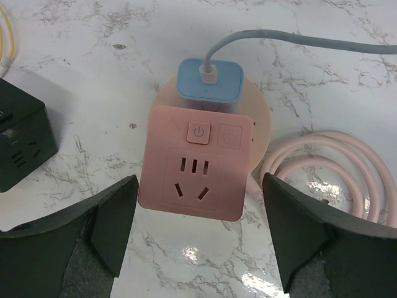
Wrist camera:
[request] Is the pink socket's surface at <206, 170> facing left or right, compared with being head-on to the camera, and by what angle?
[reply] 3° left
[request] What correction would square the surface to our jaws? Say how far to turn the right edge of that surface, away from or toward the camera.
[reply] Turn it 3° away from the camera
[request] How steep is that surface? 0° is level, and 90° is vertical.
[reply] 1°
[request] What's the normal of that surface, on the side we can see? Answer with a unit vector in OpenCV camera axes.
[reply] [-0.08, -0.07, -0.99]
